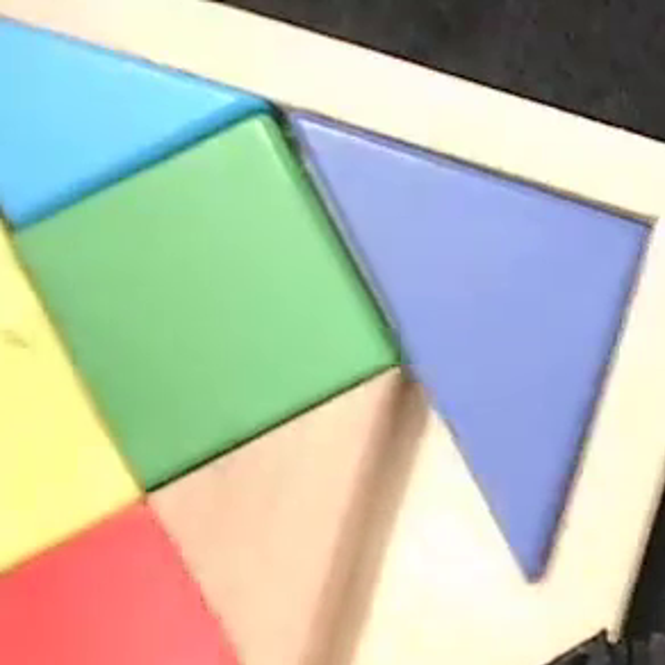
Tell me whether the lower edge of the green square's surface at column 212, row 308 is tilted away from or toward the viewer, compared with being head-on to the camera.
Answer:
toward the viewer
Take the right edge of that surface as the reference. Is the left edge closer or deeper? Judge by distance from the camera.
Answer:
deeper
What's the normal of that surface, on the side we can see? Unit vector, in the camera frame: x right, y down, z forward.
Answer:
x=-0.29, y=-0.19, z=-0.94
